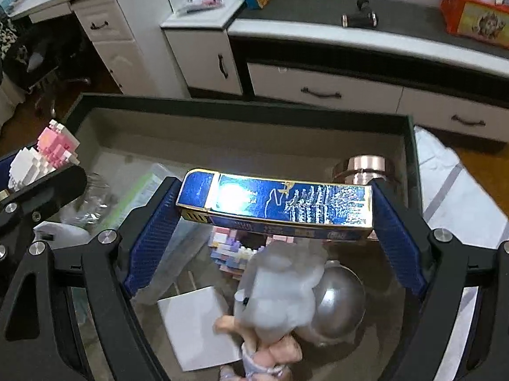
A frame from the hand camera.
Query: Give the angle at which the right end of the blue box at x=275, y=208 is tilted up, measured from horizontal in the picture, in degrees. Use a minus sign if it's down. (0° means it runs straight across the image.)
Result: -7
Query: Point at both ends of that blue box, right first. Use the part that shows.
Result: x=373, y=216 and x=178, y=191
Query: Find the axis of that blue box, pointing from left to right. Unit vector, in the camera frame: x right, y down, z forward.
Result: [0.97, 0.14, -0.18]
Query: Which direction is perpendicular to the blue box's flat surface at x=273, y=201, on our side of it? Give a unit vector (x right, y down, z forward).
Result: [-0.11, -0.43, -0.90]
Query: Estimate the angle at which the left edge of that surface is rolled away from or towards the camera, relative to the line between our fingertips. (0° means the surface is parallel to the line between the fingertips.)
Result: 4° away from the camera
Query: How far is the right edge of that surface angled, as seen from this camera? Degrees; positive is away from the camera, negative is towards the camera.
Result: -4
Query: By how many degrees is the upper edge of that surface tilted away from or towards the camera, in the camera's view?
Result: 23° away from the camera
